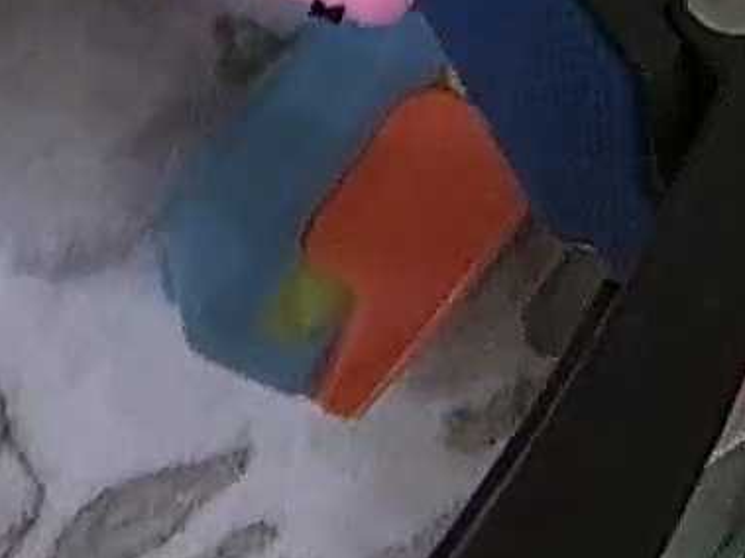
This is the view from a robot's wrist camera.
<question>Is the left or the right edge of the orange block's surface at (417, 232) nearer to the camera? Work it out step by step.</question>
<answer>Normal (right, down, forward): (0.30, 0.43, -0.85)
Result: Left.</answer>
